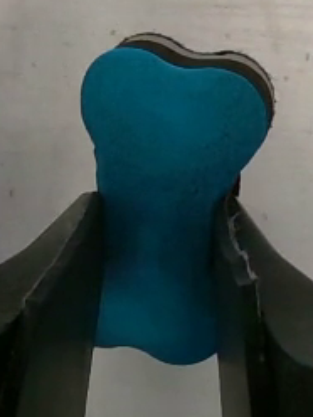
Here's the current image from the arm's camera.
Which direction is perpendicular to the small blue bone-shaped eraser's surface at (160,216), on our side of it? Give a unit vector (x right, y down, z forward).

[-0.14, 0.40, -0.91]

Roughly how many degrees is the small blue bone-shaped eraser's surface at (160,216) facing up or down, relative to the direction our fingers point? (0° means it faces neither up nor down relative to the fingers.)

Up by 33 degrees.

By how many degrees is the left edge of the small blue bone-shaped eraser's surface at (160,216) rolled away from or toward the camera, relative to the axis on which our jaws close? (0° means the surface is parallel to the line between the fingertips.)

Away by 6 degrees.

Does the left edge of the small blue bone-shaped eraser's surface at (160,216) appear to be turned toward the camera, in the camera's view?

No.

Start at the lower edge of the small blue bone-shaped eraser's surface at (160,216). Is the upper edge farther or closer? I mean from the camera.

Closer.

